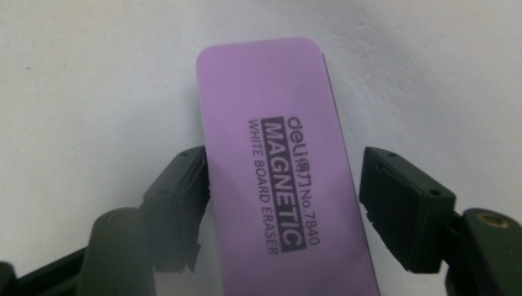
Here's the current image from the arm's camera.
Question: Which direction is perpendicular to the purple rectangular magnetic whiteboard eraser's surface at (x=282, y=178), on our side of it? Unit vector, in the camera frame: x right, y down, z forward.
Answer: (0.05, -0.18, -0.98)

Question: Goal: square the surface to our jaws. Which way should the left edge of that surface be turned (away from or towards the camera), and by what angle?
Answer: turn it away from the camera by 2°

